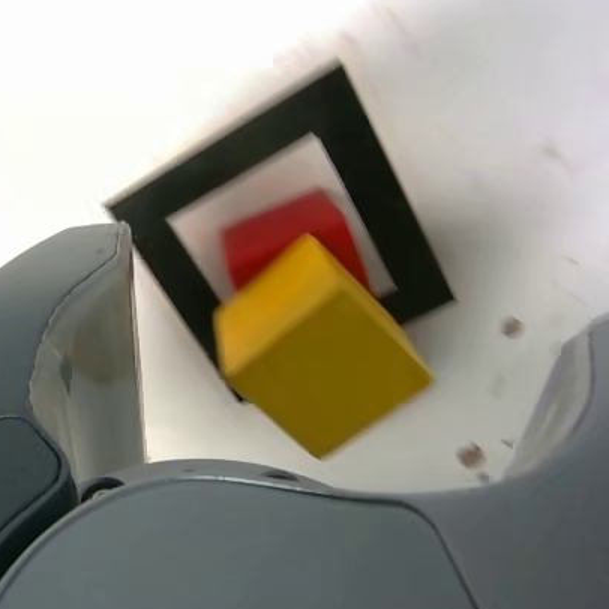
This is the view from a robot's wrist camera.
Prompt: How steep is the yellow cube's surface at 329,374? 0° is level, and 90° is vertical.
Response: 3°.

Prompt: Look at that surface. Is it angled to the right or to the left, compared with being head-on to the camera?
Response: To the right.

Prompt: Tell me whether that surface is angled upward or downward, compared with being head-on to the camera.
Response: Downward.

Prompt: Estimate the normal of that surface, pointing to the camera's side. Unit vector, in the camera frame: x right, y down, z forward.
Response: [0.21, 0.39, -0.90]

